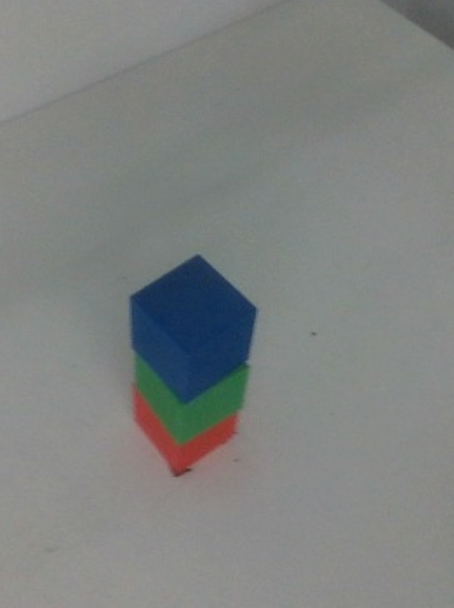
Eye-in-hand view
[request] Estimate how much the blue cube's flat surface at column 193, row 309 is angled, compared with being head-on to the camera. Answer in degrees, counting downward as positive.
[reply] -29
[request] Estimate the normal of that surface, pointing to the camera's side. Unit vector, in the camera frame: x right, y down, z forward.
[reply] (0.07, -0.49, -0.87)
